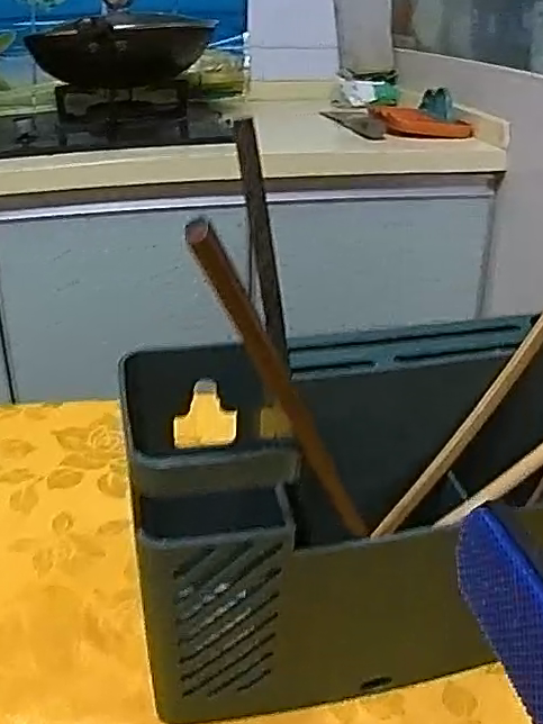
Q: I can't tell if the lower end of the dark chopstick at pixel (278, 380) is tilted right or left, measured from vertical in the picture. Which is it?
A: right
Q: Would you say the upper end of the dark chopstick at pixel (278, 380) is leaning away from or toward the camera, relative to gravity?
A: toward the camera
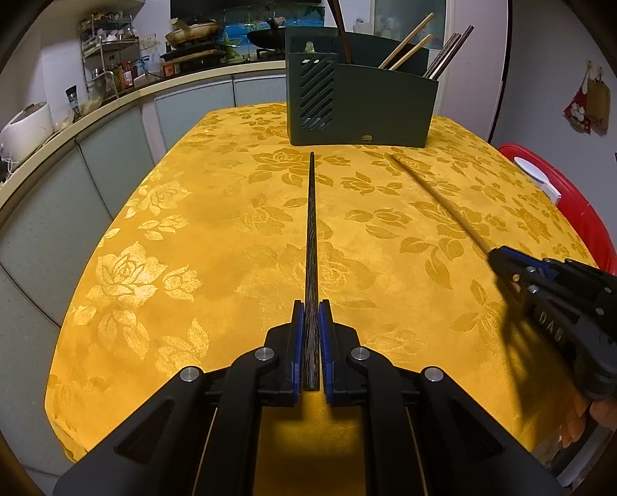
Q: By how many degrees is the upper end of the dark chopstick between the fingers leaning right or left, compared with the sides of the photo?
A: 0 deg
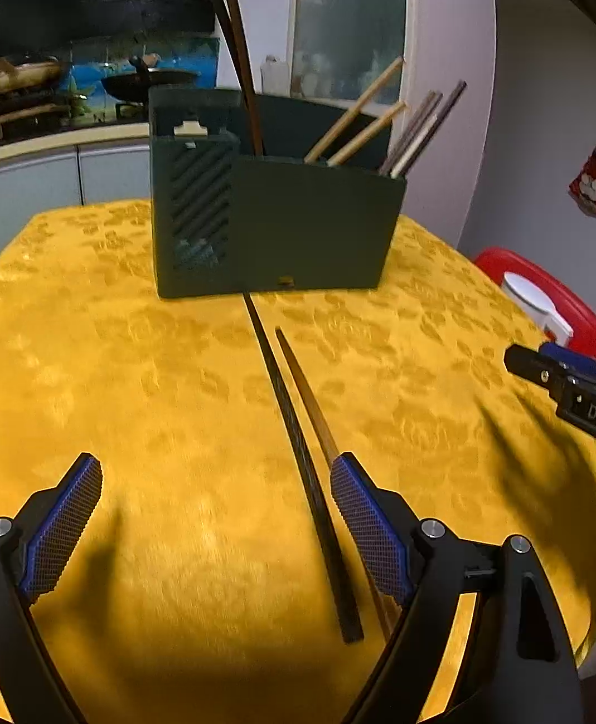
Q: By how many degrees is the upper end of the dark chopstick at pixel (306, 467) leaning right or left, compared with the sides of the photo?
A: left by 17 deg
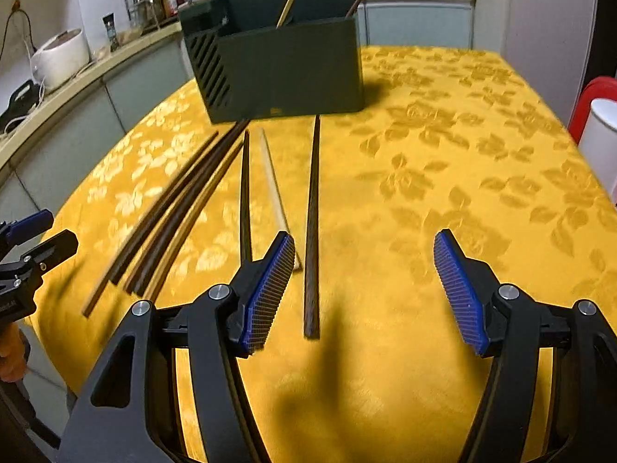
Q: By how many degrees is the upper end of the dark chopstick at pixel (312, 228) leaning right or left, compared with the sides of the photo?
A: right by 1 deg
